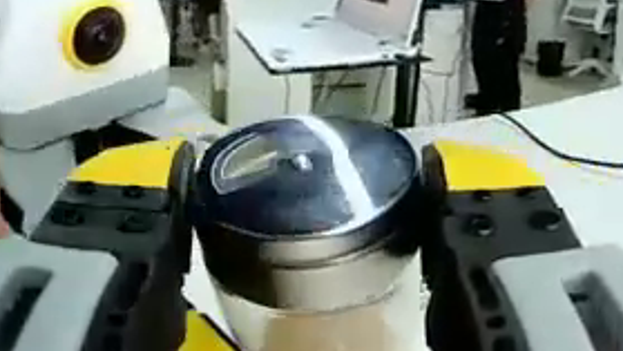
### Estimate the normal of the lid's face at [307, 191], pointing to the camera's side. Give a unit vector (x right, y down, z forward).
x=-0.04, y=-0.75, z=-0.65

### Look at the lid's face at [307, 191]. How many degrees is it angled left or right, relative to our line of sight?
3 deg left

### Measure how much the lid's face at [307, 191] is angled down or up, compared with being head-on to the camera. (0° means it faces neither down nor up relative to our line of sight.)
47 deg up

